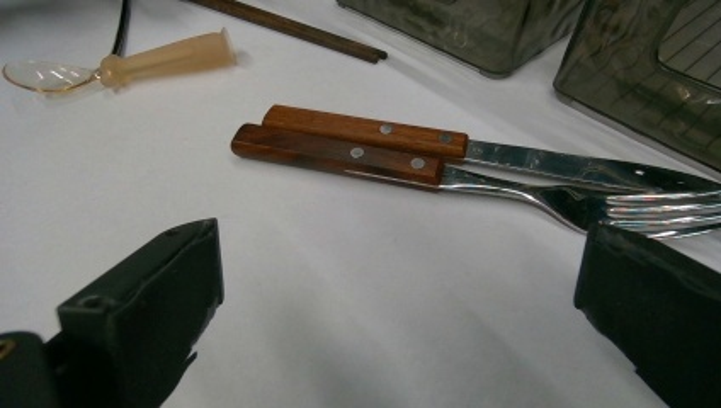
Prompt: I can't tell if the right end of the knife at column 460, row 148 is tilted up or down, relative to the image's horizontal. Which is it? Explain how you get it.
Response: Ends: right column 719, row 194; left column 263, row 113
Result: down

